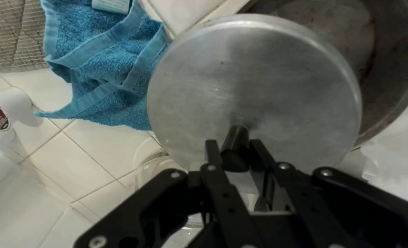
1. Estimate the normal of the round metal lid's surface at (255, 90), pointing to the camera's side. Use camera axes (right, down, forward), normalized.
[-0.25, 0.56, -0.79]
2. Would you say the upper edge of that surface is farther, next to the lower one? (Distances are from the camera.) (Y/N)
N
